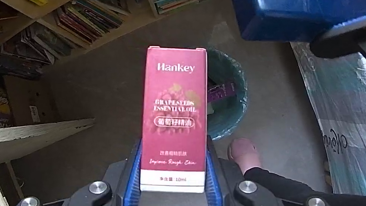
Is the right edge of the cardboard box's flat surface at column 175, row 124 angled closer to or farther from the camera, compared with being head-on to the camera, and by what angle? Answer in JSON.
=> {"direction": "farther", "degrees": 3}
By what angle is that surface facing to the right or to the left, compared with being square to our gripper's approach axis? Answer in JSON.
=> {"direction": "right", "degrees": 2}
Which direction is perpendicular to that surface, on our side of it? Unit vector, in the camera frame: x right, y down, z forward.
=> (0.08, -0.15, -0.99)
